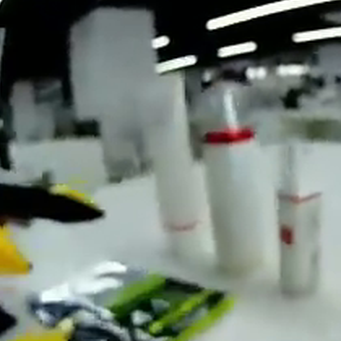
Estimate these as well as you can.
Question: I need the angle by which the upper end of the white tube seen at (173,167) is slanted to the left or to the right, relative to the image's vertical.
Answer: Left by 10 degrees

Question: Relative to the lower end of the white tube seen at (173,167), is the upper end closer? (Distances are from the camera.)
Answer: Yes

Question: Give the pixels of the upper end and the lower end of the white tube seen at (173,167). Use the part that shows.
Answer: (158,76) and (190,257)

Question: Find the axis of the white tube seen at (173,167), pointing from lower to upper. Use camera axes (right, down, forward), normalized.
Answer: (-0.18, -0.97, -0.14)

